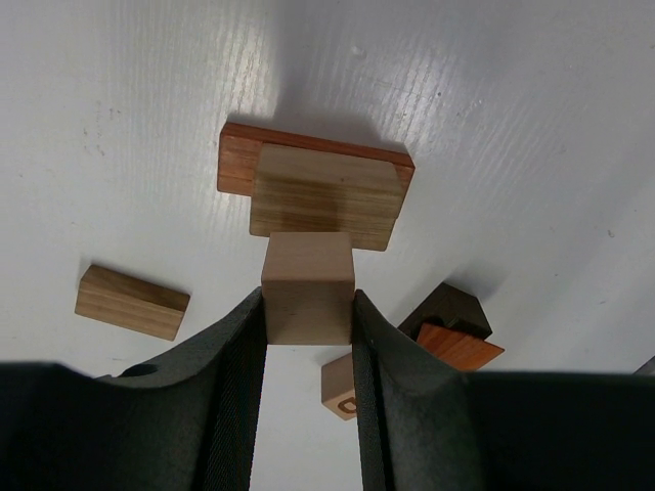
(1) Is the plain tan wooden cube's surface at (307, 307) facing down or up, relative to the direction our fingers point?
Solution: up
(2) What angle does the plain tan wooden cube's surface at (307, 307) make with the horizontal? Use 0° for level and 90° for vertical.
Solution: 4 deg
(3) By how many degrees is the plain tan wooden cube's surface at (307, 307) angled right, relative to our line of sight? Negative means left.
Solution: -4
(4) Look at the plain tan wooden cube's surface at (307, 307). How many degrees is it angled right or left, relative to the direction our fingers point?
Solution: 0 deg
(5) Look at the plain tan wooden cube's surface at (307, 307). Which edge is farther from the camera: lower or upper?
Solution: the lower edge
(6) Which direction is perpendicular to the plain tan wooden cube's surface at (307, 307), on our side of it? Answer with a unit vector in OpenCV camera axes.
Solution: (-0.01, 0.56, -0.83)
